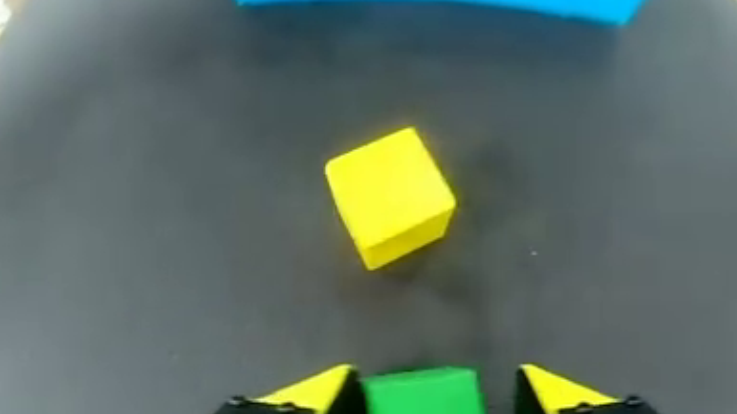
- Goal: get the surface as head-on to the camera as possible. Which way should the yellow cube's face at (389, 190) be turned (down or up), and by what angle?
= Turn it 20 deg down.
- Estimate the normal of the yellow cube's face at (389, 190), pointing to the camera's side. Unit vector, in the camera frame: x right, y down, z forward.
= x=-0.10, y=-0.31, z=-0.95
